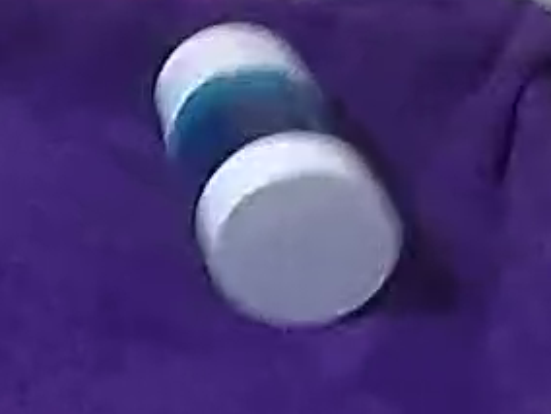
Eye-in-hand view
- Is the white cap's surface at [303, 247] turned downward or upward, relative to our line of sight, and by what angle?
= 28° down
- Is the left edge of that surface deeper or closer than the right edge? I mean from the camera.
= Closer
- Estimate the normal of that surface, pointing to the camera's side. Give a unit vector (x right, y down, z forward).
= (0.17, 0.43, -0.89)
